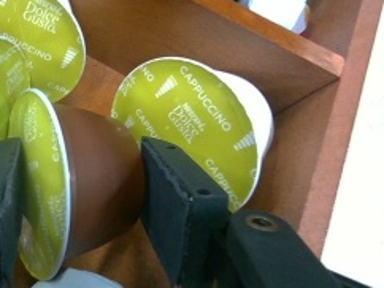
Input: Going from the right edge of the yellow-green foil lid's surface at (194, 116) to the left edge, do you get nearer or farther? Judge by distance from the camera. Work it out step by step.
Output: Normal (right, down, forward): x=-0.52, y=0.25, z=-0.82
Result: farther
